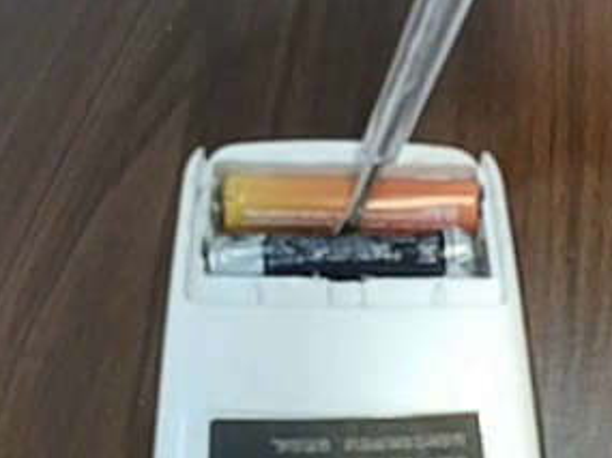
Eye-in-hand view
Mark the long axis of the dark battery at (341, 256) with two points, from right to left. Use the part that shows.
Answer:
(475, 255) and (207, 255)
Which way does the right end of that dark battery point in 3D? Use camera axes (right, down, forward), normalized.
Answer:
(1.00, 0.00, -0.03)
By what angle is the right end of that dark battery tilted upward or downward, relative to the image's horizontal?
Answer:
0 deg
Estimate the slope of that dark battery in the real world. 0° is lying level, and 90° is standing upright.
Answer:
17 deg
